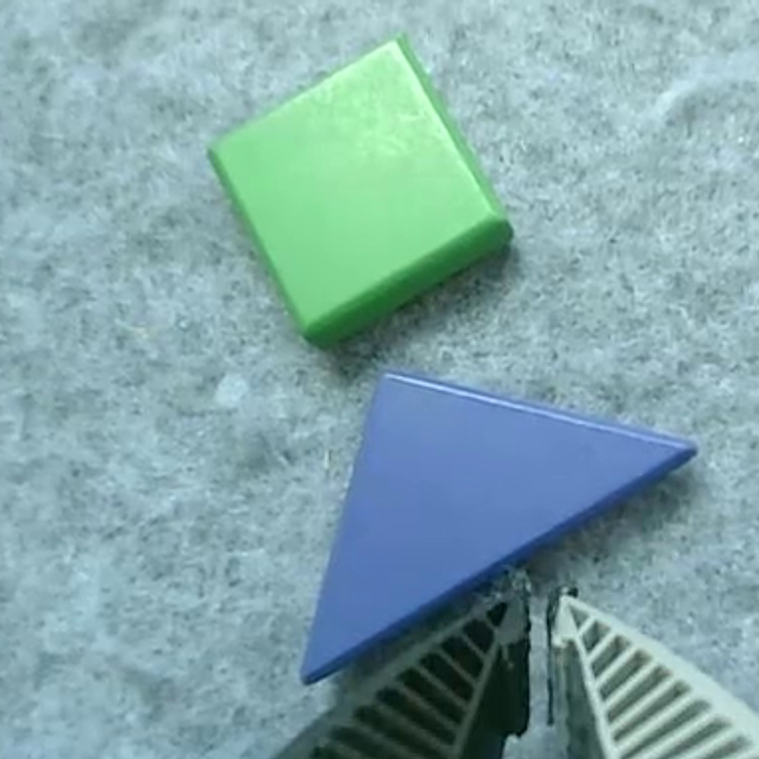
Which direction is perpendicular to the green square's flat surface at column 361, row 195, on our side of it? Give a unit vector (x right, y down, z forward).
x=-0.30, y=-0.21, z=-0.93
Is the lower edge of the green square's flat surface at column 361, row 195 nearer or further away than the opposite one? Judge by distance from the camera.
Nearer
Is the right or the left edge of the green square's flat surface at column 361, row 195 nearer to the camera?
The right edge
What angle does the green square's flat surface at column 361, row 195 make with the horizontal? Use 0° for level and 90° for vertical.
0°
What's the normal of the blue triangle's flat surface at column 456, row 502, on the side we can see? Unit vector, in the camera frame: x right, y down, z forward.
x=-0.30, y=-0.21, z=-0.93
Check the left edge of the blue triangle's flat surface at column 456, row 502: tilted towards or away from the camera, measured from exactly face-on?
Away from the camera
